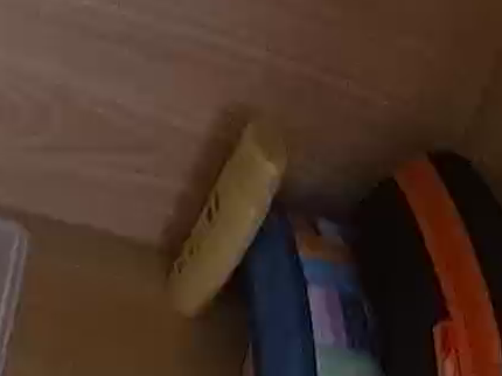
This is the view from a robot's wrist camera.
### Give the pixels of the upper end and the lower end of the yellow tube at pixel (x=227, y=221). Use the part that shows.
(x=270, y=127) and (x=177, y=312)

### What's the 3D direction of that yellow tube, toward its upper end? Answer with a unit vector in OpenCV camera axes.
[0.41, -0.79, -0.45]

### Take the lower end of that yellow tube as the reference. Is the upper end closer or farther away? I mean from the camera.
Closer

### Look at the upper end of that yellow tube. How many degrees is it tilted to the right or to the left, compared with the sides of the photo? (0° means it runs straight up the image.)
Right by 27°

